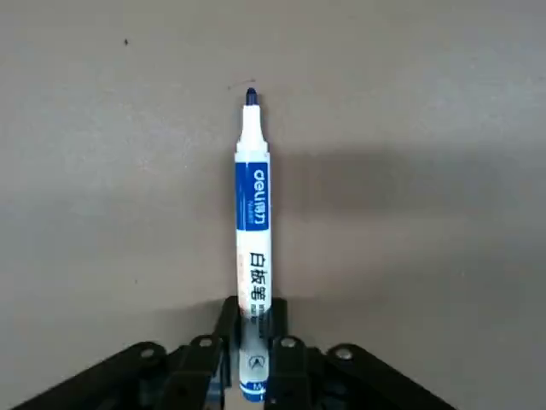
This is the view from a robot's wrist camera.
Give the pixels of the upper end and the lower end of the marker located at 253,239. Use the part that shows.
252,88 and 255,401
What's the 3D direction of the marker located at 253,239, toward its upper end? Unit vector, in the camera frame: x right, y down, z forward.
x=0.00, y=-1.00, z=-0.08
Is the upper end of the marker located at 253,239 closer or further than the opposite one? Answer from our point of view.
closer
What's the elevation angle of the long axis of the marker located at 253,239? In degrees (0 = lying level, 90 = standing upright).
2°
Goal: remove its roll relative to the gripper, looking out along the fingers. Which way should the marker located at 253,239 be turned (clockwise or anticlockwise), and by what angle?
0°
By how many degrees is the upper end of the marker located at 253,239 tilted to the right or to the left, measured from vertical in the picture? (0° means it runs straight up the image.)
0°
